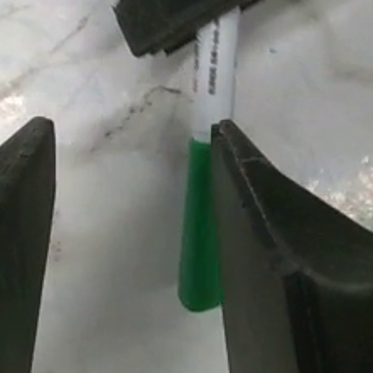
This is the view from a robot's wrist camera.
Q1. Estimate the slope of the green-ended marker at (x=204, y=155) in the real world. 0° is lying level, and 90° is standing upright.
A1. 13 degrees

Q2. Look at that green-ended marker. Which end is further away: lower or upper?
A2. The lower end

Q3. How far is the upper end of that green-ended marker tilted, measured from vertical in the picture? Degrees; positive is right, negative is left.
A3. 5

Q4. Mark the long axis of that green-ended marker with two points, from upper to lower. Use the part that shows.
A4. (x=218, y=7) and (x=190, y=311)

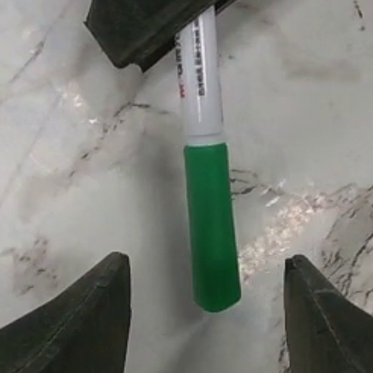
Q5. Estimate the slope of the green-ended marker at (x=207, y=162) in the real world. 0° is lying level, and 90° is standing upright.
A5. 9 degrees

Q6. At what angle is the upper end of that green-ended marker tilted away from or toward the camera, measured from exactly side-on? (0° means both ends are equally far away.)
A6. 5 degrees toward the camera

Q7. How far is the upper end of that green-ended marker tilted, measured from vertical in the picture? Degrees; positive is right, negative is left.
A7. -5

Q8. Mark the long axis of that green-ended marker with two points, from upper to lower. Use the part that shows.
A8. (x=195, y=9) and (x=219, y=311)

